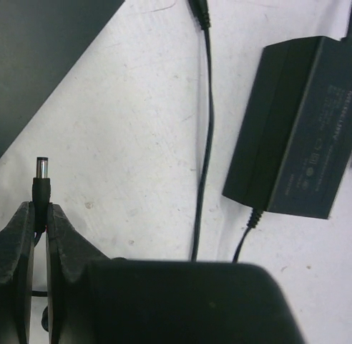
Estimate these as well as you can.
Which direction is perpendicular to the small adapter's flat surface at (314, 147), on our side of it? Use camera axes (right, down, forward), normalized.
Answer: (0.60, 0.21, -0.77)
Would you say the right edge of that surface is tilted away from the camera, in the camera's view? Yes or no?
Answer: yes
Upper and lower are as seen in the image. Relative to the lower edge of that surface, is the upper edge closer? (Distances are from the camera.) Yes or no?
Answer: yes
